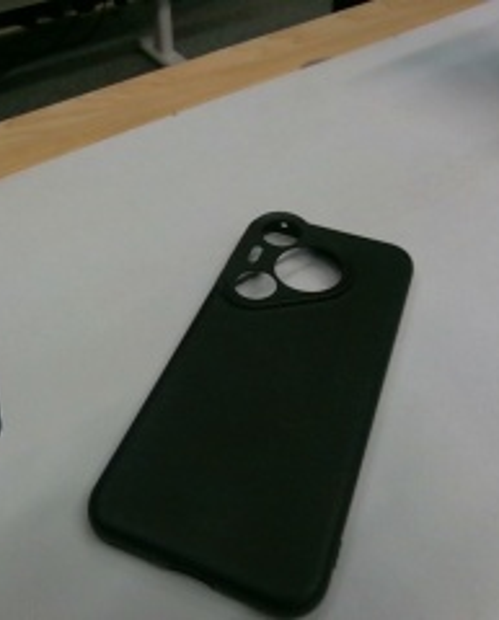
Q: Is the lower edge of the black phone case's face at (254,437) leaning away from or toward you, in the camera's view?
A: toward me
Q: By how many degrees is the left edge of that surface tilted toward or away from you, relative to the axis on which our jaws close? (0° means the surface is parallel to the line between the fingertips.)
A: 0 deg
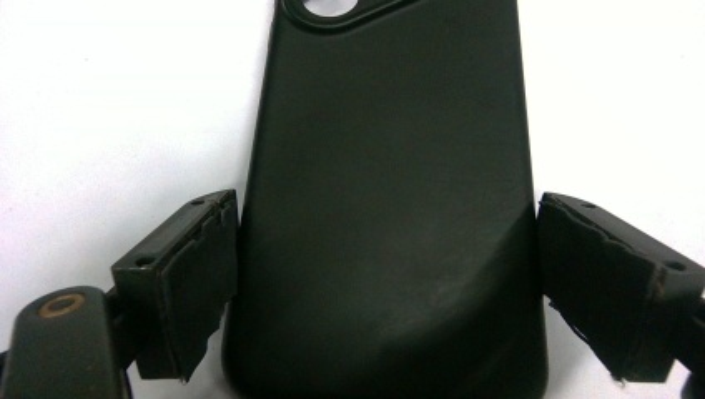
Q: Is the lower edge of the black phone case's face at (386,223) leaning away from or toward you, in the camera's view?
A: toward me
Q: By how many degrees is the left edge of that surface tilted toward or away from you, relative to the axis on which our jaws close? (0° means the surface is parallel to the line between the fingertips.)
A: 1 deg away from me
